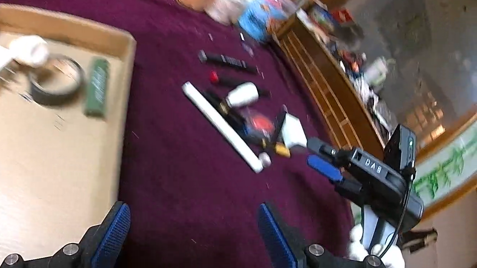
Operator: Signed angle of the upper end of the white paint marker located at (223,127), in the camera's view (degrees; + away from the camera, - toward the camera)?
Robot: -1
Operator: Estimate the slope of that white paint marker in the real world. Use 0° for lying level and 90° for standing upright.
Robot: 0°
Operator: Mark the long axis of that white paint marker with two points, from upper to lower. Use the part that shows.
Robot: (183,84) and (261,170)
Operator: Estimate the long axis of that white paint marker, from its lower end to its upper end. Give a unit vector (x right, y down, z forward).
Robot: [-0.66, -0.74, -0.08]
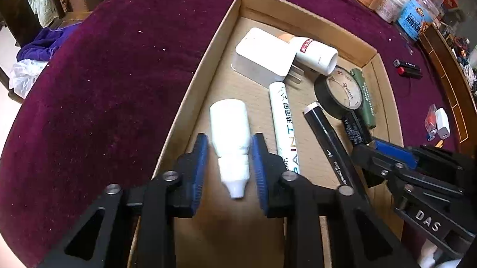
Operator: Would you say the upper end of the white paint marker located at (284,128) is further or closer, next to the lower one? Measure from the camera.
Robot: Further
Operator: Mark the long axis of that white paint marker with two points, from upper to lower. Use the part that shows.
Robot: (274,82) and (292,174)
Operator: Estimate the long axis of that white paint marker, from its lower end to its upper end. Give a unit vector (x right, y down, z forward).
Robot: [-0.10, -0.95, 0.30]
